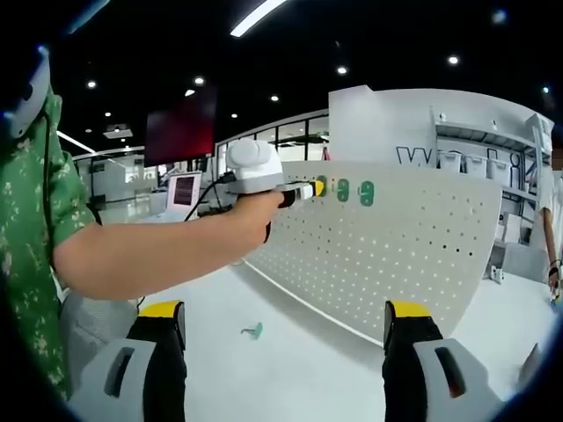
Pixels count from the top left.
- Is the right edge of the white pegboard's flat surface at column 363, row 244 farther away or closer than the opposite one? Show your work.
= Normal (right, down, forward): [-0.76, 0.12, -0.64]
Result: Closer.
